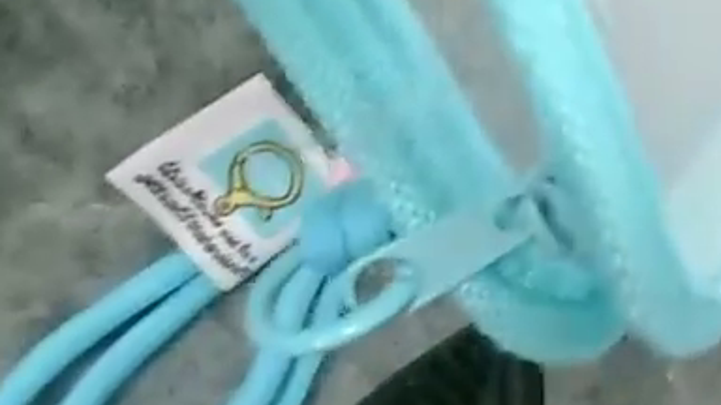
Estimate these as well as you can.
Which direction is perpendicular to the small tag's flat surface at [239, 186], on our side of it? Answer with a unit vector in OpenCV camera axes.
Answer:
x=0.21, y=-0.03, z=-0.98
